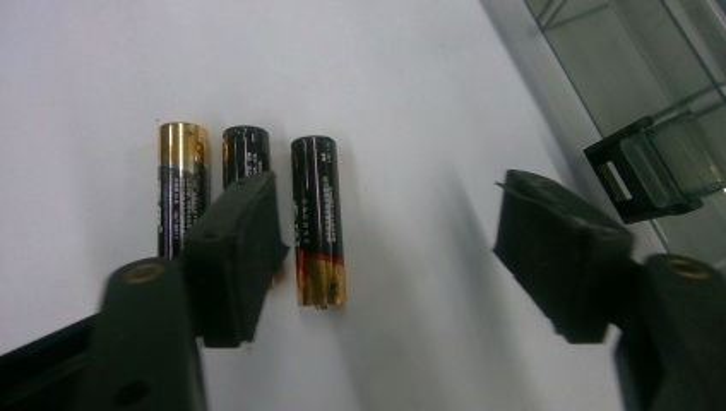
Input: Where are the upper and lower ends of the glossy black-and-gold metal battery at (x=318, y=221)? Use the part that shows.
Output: (x=313, y=136) and (x=323, y=307)
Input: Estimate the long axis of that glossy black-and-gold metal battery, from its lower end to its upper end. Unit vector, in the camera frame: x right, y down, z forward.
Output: [-0.08, -0.99, 0.14]
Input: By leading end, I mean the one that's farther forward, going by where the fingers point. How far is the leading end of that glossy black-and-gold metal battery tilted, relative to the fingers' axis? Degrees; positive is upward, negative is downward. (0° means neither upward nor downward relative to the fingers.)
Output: 64
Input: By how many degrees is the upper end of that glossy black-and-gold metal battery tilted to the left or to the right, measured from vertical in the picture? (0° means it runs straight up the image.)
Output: 3° left.
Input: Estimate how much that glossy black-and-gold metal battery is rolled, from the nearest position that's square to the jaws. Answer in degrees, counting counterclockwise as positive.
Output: 5
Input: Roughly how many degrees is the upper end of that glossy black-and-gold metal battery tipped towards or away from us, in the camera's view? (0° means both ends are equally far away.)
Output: 7° away.
